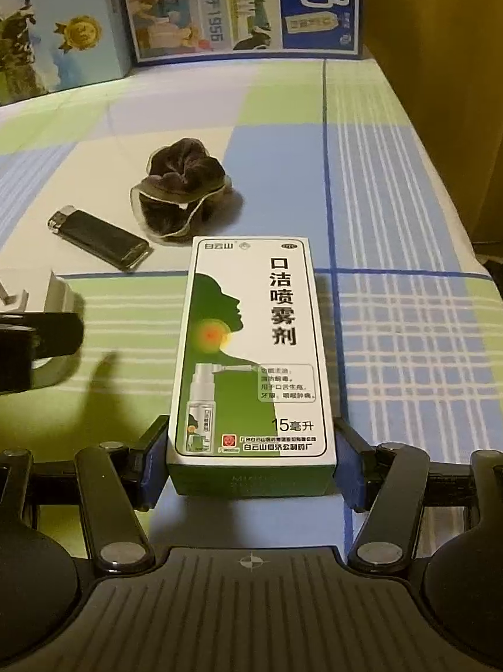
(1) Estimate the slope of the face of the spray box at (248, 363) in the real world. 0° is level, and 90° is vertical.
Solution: 4 deg.
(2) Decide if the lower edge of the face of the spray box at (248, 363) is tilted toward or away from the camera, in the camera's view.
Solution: Toward the camera.
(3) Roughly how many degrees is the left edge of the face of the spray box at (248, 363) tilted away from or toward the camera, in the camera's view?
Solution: Away from the camera by 2 deg.
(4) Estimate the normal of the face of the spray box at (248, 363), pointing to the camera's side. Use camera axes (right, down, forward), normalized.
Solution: (-0.02, -0.62, -0.78)
